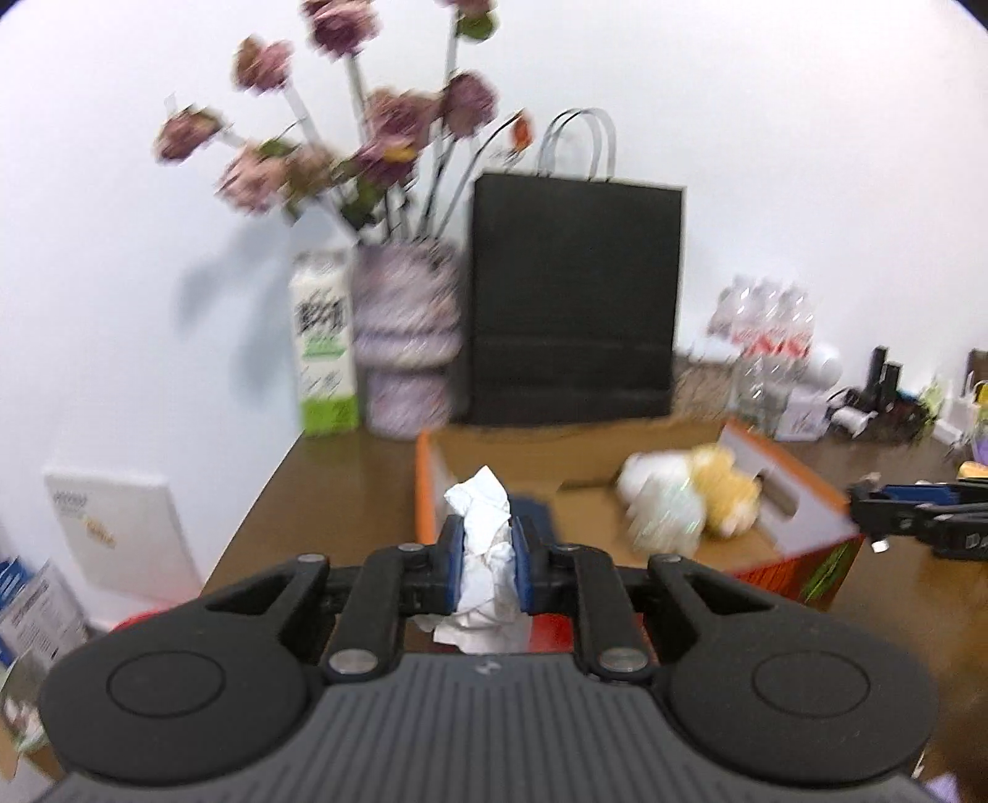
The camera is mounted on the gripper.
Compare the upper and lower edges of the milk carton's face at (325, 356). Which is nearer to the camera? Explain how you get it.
Normal (right, down, forward): [0.31, 0.31, -0.90]
Result: upper
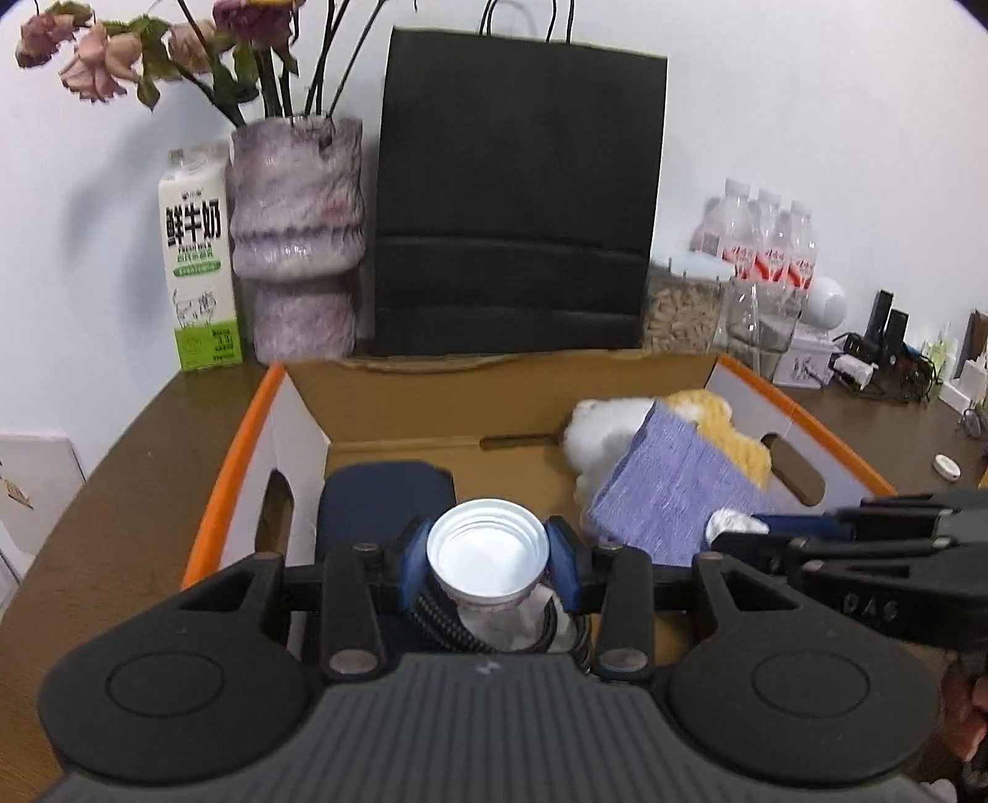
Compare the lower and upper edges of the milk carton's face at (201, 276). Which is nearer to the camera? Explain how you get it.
Normal (right, down, forward): [0.39, 0.44, -0.81]
Result: upper
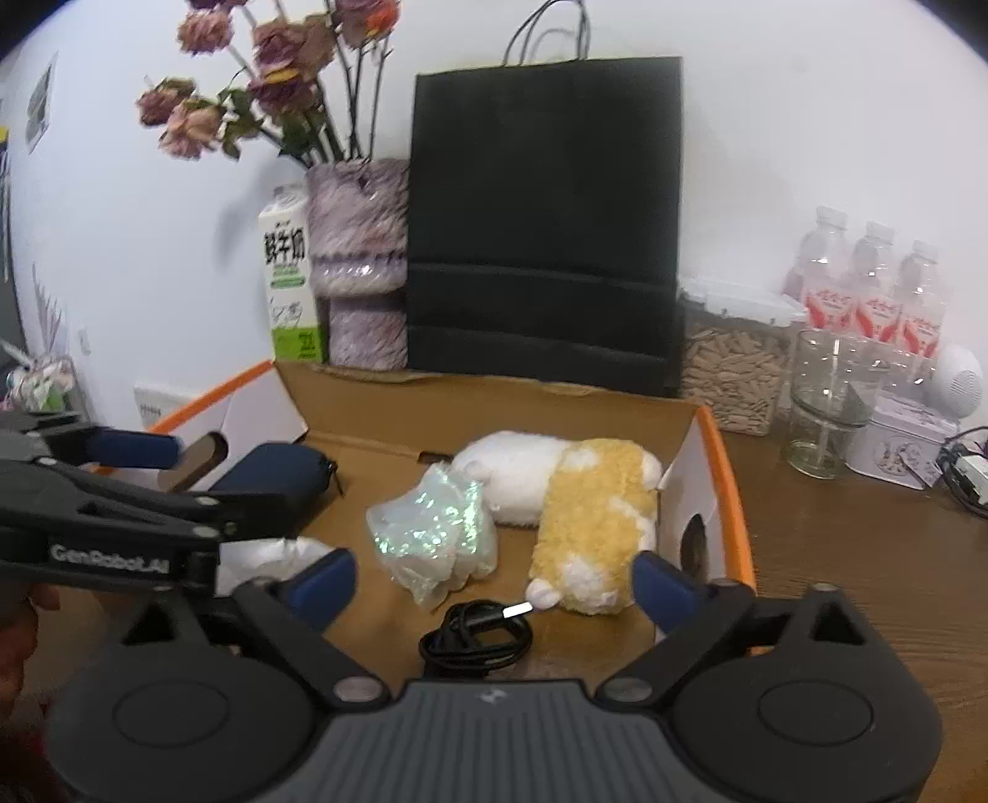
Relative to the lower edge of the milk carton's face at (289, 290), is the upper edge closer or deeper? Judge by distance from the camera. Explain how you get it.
Normal (right, down, forward): [-0.11, 0.39, -0.91]
Result: closer
